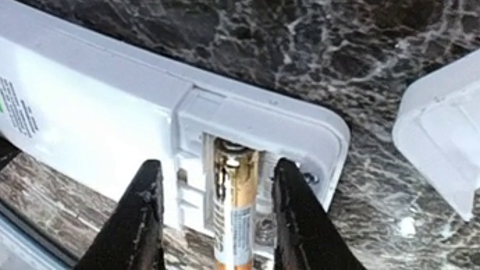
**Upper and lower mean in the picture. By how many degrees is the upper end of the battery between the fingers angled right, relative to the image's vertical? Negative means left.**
1

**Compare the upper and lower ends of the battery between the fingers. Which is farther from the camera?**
Lower.

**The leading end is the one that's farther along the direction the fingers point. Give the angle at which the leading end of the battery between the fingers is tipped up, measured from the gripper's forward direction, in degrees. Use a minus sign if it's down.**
74

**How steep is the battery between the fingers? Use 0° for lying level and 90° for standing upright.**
16 degrees.

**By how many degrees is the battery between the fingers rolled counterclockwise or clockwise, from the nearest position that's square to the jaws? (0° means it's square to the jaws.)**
0 degrees.

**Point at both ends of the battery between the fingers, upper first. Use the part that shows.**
column 236, row 140 and column 233, row 269

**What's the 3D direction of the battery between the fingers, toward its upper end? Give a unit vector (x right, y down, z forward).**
x=0.01, y=-0.84, z=-0.55

